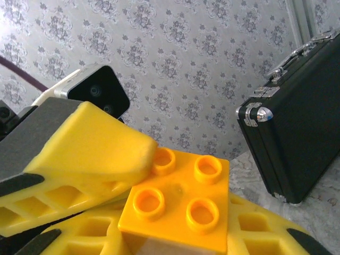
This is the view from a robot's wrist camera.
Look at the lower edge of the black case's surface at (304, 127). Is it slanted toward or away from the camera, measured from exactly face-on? Away.
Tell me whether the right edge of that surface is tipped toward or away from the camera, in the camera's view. Away.
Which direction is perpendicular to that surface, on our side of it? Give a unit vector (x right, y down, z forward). (0.47, 0.13, -0.87)
